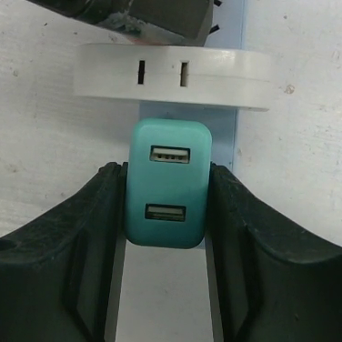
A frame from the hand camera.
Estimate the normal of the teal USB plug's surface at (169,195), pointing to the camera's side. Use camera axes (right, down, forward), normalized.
x=0.01, y=0.15, z=-0.99

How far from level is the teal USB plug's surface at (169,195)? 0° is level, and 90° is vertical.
7 deg

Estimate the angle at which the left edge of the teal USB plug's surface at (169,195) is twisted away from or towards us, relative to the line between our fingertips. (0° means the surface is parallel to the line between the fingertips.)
1 deg towards

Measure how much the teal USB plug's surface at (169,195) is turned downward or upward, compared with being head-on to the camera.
12 deg down

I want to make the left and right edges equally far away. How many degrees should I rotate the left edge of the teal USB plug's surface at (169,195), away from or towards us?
turn it 1 deg away from us

